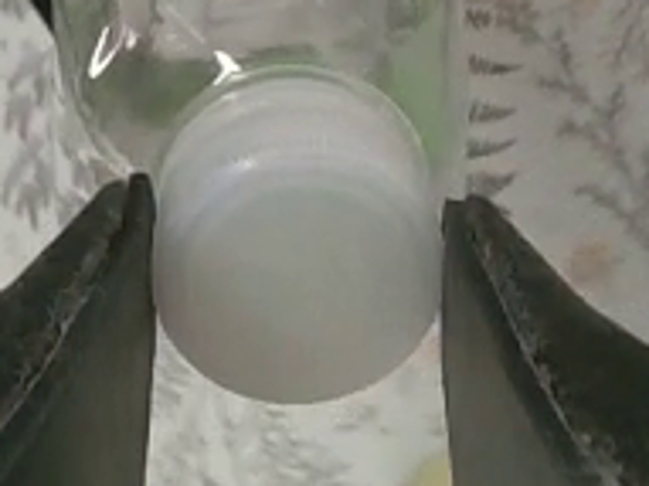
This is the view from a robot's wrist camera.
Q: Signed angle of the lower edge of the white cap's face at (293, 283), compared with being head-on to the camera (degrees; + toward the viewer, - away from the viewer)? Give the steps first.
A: Normal (right, down, forward): x=0.11, y=0.49, z=-0.87
Result: -31
